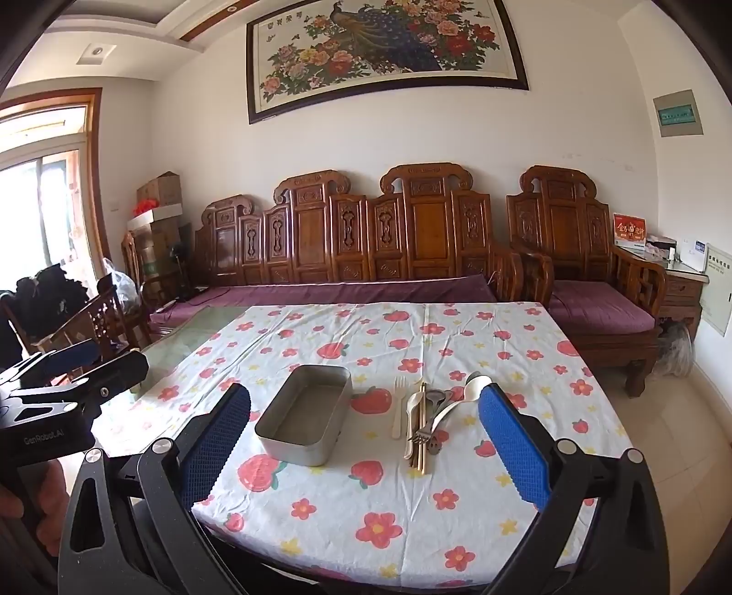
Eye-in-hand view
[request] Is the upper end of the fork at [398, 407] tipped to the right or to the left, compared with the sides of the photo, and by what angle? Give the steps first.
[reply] Ends: upper [401, 375]; lower [395, 439]
Result: right by 6 degrees
